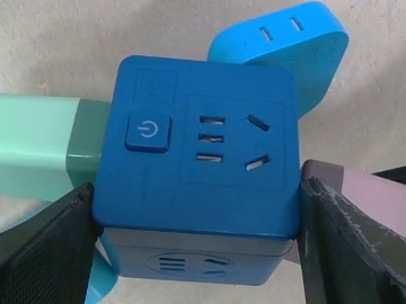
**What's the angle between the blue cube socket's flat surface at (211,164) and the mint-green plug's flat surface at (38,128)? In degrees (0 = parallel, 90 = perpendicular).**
5 degrees

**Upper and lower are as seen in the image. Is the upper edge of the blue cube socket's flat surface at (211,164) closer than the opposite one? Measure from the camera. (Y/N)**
N

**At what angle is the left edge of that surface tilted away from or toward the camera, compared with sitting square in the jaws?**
5 degrees toward

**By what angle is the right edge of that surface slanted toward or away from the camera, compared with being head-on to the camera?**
4 degrees away

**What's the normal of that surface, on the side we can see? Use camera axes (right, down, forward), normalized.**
[0.05, -0.41, -0.91]

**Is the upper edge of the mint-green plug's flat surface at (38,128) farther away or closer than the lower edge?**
farther away

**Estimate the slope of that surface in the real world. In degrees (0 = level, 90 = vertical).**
38 degrees

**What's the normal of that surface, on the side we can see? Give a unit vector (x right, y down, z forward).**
[-0.03, -0.38, -0.93]

